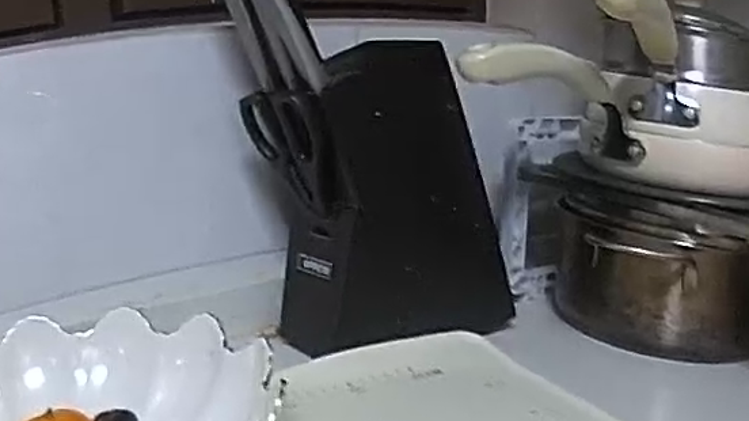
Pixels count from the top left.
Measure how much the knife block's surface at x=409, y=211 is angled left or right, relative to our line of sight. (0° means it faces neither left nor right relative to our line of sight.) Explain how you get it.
Normal (right, down, forward): (0.54, 0.16, -0.82)
Result: 36 degrees right
